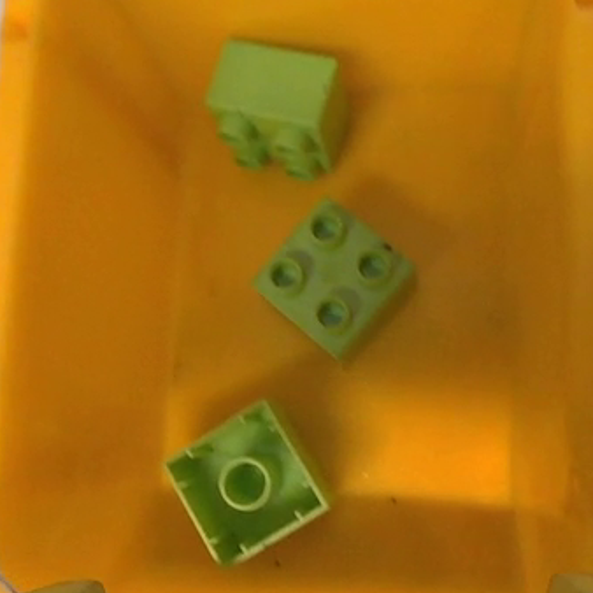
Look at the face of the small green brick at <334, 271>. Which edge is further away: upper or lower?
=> The upper edge.
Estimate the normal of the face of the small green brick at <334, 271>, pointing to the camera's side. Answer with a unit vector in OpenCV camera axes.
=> x=-0.16, y=-0.23, z=-0.96
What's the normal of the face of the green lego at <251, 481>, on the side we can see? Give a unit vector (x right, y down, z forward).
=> x=-0.16, y=-0.24, z=-0.96
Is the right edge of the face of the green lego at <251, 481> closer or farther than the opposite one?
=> Closer.
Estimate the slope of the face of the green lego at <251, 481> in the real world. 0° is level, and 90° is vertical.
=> 2°.
